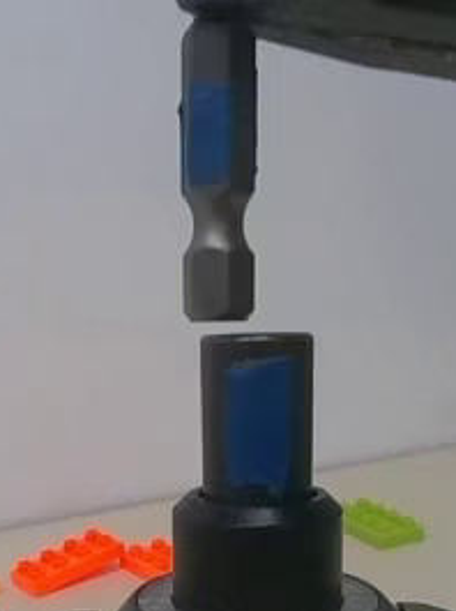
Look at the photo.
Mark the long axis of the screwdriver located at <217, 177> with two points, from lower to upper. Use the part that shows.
<217, 321> and <218, 17>
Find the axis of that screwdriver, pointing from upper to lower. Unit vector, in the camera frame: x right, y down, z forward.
(0.00, 0.90, -0.43)
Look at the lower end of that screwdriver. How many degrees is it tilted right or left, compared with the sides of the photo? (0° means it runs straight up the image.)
0°
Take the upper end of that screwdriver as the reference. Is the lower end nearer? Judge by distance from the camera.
yes
